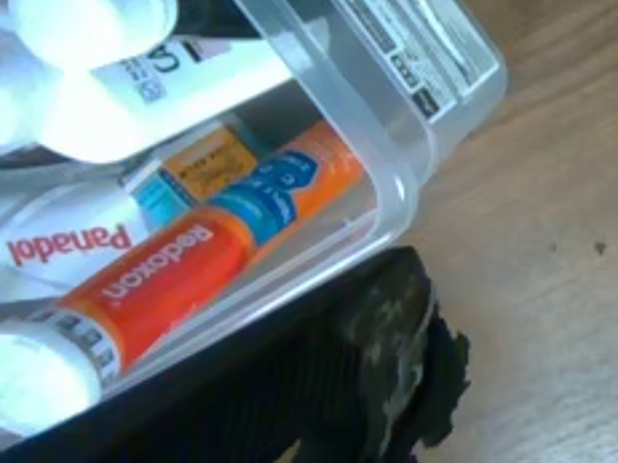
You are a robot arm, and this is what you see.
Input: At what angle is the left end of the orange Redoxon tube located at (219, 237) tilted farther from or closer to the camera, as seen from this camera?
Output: Closer to the camera by 40 deg.
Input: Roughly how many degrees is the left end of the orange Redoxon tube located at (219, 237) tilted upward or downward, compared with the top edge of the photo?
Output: Downward by 36 deg.
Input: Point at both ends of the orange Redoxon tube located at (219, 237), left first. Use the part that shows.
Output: (64, 351) and (344, 144)
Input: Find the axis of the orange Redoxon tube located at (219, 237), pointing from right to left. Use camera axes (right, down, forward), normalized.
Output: x=-0.55, y=0.51, z=-0.67
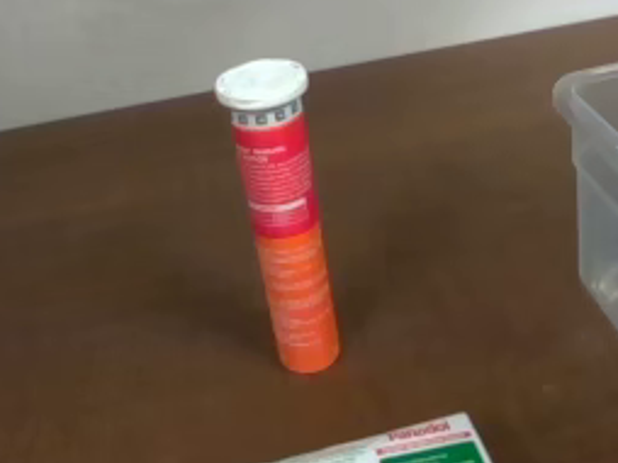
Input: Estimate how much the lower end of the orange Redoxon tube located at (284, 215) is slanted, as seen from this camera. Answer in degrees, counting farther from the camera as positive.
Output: 37
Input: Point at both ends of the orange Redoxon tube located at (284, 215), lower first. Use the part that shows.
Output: (311, 372) and (258, 60)
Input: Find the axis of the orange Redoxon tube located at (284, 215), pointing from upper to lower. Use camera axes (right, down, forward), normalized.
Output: x=0.12, y=0.79, z=0.60
